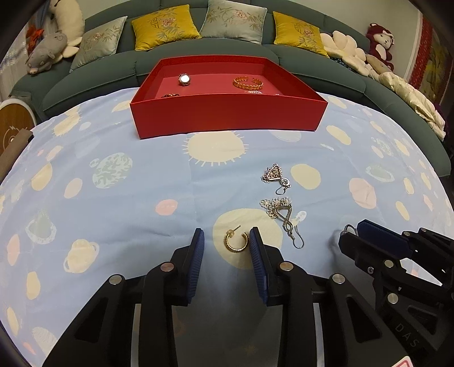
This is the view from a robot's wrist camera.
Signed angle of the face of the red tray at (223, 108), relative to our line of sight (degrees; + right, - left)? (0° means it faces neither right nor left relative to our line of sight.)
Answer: 10
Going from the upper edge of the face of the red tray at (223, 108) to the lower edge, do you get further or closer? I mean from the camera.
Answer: Further
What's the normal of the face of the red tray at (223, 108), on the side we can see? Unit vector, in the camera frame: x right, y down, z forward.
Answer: [0.17, 0.81, -0.57]
